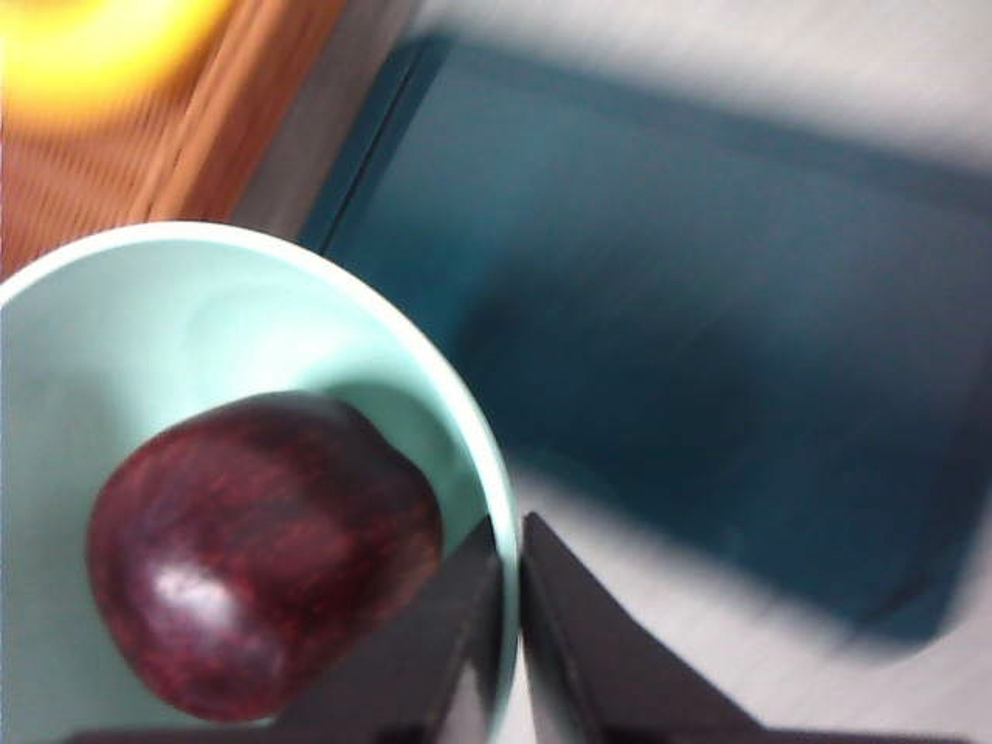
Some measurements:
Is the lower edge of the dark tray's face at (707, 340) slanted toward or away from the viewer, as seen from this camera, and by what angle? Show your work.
Normal (right, down, forward): x=-0.24, y=-0.20, z=-0.95
Result: Toward the viewer by 14°.

